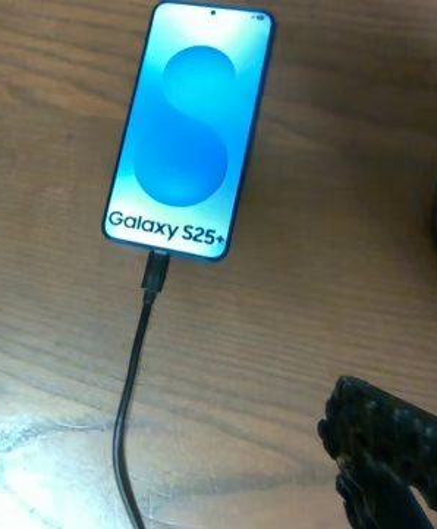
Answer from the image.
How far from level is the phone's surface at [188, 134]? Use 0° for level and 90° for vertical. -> 1°
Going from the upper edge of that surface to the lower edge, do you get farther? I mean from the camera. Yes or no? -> no
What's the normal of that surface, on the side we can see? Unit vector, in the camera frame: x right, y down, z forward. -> x=0.15, y=-0.12, z=-0.98
